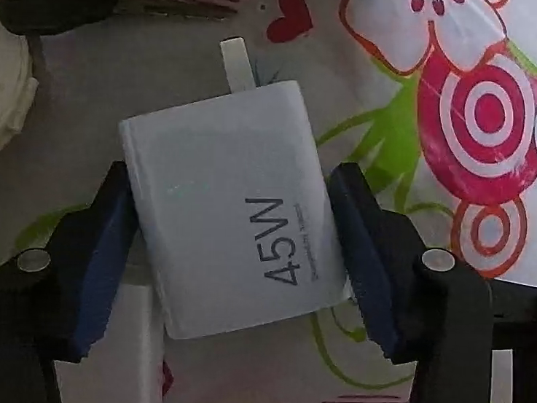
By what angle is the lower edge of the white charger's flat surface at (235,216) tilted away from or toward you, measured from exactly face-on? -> away by 7 degrees
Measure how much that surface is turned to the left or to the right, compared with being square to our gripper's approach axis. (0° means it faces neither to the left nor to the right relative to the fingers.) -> left by 3 degrees
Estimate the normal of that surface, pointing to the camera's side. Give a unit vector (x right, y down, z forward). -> x=0.04, y=0.08, z=-1.00
